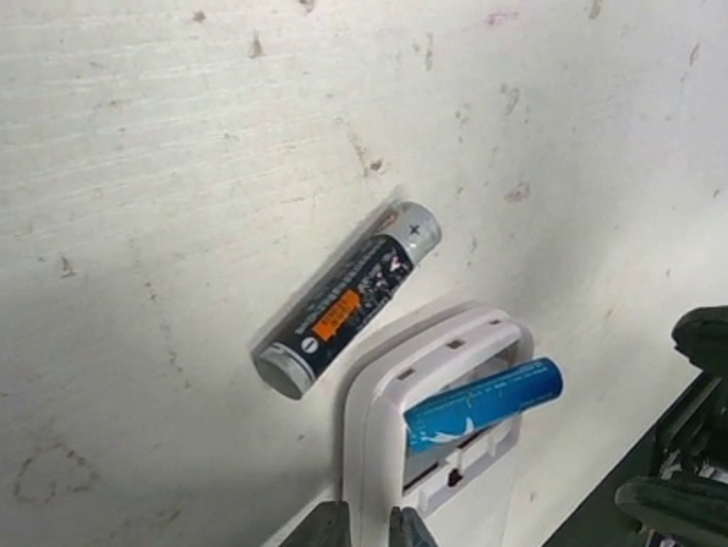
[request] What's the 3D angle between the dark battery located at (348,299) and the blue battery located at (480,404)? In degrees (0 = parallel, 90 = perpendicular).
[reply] 28 degrees
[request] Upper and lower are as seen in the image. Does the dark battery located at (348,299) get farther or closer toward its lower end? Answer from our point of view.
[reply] closer
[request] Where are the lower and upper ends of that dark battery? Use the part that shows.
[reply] (269,384) and (429,212)
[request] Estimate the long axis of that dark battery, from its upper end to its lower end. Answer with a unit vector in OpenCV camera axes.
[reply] (-0.60, 0.64, -0.48)
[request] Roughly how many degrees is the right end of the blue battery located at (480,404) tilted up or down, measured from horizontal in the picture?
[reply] up by 22 degrees
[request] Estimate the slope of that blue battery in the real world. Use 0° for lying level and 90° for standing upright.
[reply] 16 degrees
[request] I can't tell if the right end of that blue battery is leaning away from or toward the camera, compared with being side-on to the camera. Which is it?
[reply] away
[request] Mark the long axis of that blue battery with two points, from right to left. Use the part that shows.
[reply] (560,372) and (403,435)
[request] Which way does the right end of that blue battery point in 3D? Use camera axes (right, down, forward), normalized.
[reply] (0.83, -0.22, 0.51)
